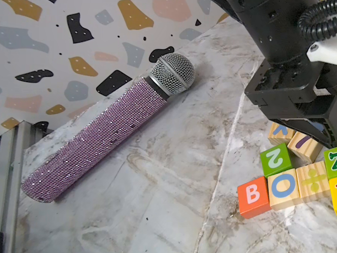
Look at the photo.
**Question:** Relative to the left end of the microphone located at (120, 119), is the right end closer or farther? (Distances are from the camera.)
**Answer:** closer

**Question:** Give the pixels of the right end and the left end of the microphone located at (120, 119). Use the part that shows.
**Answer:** (188, 59) and (31, 198)

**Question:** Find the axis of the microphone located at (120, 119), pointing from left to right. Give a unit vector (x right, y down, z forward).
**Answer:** [0.70, -0.70, -0.13]

